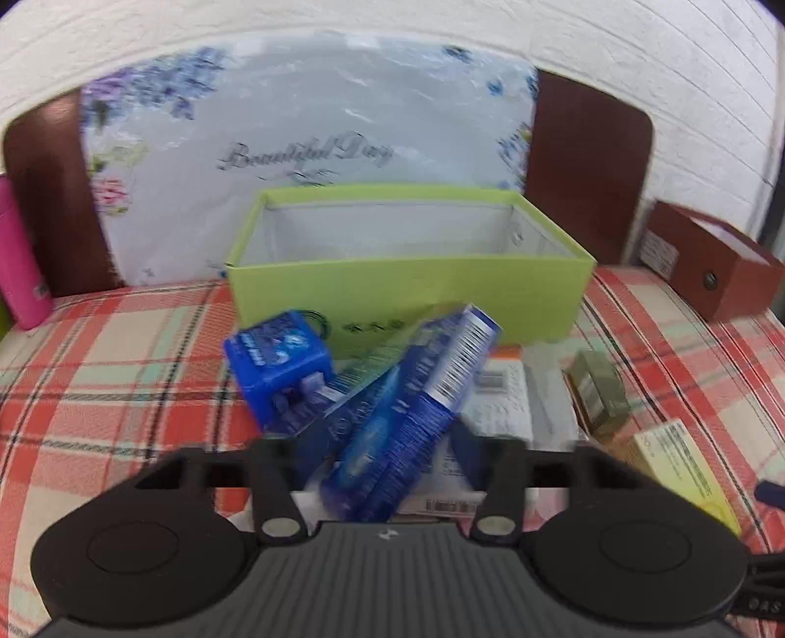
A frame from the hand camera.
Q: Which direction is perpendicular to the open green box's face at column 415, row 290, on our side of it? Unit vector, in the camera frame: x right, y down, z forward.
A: x=0.16, y=0.63, z=-0.76
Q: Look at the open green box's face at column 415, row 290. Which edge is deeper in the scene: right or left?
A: the right edge
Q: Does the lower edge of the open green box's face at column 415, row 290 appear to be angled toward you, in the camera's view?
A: no
